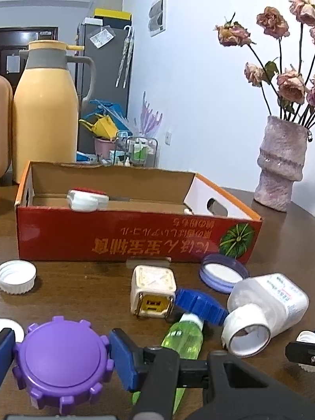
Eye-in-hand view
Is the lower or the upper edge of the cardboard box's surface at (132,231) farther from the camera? The lower edge.
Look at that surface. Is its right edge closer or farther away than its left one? Farther away.
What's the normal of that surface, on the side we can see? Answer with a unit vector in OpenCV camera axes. [0.31, 0.43, -0.85]
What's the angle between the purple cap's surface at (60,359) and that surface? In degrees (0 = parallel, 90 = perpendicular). 82 degrees.
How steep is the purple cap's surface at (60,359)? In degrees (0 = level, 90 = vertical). 12 degrees.
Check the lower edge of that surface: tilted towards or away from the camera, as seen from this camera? Towards the camera.
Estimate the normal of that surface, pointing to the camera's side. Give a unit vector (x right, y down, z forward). [0.20, -0.83, -0.51]
